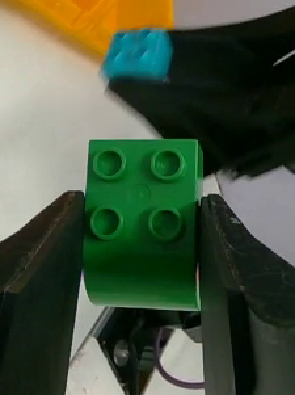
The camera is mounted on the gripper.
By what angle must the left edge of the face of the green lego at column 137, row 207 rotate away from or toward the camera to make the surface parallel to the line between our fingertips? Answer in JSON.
{"turn": "toward", "degrees": 3}
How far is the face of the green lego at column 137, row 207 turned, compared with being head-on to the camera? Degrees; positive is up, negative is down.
5
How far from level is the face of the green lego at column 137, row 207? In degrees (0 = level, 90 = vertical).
64°
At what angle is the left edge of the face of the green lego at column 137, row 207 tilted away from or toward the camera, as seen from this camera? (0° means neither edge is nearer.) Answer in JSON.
{"direction": "away", "degrees": 6}
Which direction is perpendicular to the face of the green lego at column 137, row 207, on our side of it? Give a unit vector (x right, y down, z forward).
x=-0.08, y=-0.11, z=-0.99
